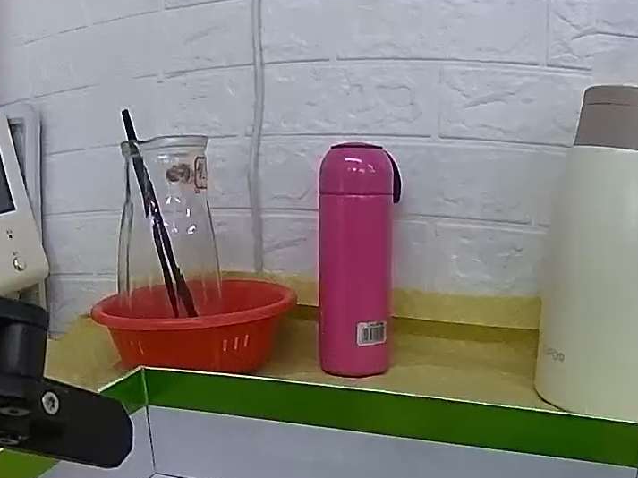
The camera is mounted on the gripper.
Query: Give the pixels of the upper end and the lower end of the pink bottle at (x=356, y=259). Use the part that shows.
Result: (x=359, y=142) and (x=353, y=376)
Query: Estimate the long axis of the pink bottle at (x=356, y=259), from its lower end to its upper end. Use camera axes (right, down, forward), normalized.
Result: x=0.01, y=-1.00, z=-0.07
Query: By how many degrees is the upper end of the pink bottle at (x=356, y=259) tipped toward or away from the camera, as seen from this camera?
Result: 6° toward the camera
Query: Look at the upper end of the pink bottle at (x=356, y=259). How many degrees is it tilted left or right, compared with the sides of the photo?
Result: 1° right
